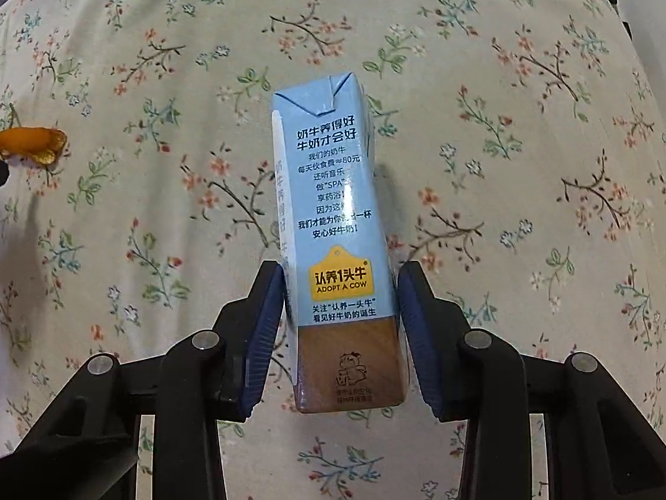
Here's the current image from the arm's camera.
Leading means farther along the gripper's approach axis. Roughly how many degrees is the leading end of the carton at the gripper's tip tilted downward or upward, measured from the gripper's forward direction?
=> Upward by 54°
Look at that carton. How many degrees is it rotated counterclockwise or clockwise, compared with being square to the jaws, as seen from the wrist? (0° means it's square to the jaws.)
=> Counterclockwise by 10°
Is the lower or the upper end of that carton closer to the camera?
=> The lower end
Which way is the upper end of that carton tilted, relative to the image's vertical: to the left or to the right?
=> To the left
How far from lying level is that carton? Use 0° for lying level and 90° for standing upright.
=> 5°
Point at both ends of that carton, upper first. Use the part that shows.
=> (311, 76) and (359, 411)
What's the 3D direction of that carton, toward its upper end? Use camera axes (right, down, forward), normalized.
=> (-0.14, -0.98, 0.17)
